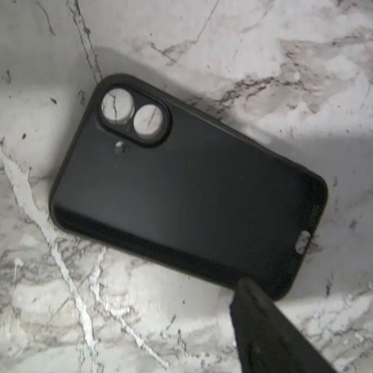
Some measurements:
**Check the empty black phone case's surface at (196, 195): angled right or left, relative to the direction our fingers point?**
Right.

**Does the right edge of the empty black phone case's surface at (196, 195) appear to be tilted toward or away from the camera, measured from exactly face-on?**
Away from the camera.

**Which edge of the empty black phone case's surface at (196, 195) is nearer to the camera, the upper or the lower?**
The upper edge.

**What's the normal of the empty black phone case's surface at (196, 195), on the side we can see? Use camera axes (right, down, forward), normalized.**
(0.46, 0.32, -0.83)

